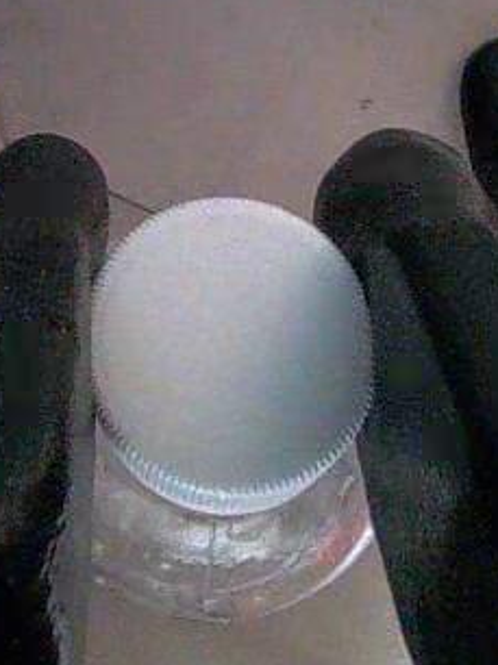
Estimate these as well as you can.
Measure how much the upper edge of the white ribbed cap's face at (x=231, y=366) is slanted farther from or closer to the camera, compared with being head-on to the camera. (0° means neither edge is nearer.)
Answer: farther from the camera by 6 degrees
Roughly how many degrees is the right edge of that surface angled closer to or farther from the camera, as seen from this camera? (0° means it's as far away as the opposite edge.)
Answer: farther from the camera by 6 degrees
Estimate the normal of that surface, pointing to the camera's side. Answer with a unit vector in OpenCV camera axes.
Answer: x=0.13, y=-0.14, z=-0.98
